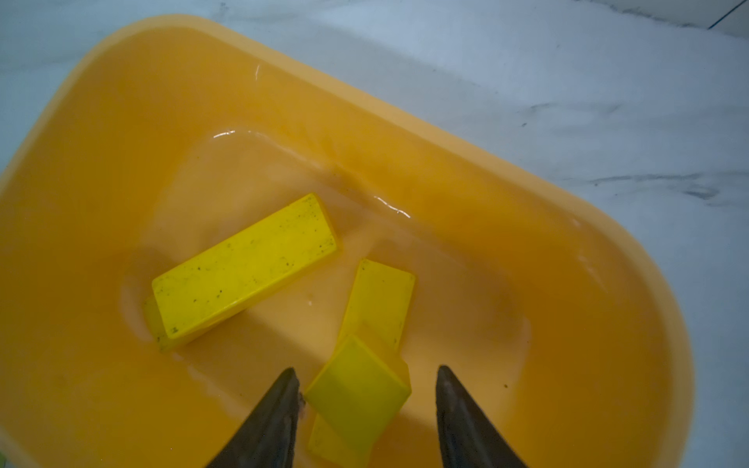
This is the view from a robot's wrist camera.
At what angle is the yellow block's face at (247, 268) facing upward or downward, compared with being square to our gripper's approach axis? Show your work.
Normal (right, down, forward): (0.00, -0.14, -0.99)
Fingers: (-0.03, -0.45, 0.89)
Result: up by 35 deg
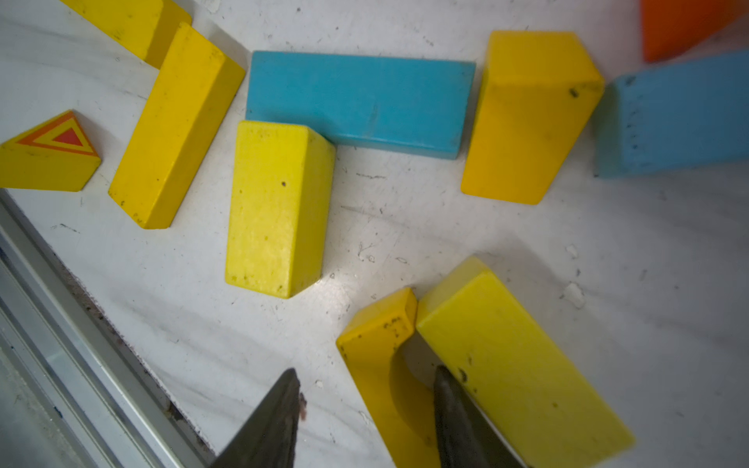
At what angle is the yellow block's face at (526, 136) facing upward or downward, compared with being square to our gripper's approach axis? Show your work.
Normal (right, down, forward): (-0.26, 0.72, -0.64)
Fingers: (-0.03, -0.45, 0.89)
Result: down by 22 deg
